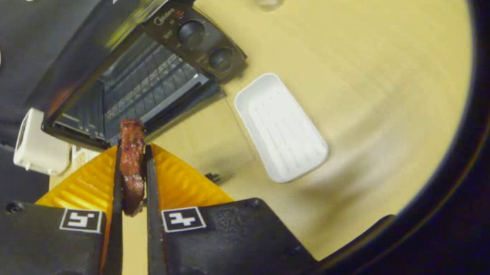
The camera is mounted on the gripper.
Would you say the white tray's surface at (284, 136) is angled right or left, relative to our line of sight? Left.
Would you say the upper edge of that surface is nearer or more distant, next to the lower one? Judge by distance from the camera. More distant.
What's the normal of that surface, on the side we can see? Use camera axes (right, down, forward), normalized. x=-0.39, y=-0.17, z=-0.91
